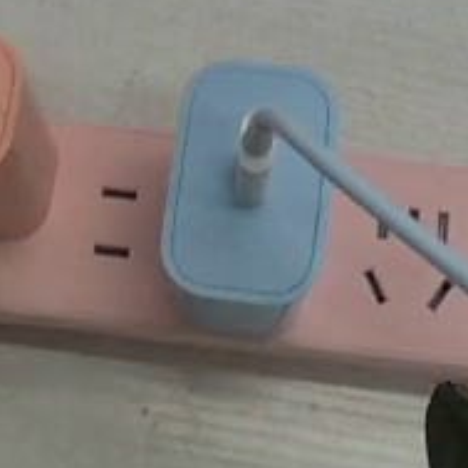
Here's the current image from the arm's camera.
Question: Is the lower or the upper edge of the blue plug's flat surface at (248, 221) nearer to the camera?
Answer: Lower.

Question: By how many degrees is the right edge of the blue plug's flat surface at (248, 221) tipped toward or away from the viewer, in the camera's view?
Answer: Toward by 1°.

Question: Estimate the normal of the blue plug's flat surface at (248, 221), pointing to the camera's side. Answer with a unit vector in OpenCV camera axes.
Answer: x=-0.03, y=-0.25, z=-0.97

